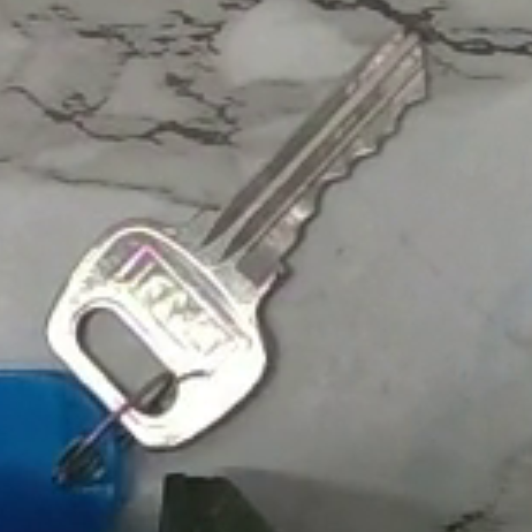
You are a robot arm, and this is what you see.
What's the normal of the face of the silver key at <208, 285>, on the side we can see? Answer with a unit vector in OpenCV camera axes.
(-0.21, -0.05, -0.98)
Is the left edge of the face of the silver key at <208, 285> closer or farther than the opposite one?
farther
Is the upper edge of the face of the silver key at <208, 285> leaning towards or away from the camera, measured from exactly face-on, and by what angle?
away by 2 degrees
